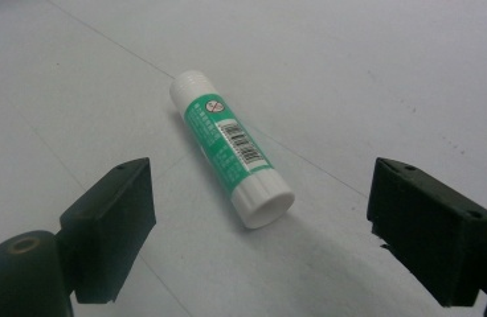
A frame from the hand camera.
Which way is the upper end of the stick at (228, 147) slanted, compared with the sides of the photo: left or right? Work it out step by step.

Ends: upper (180, 74); lower (275, 219)
Result: Left

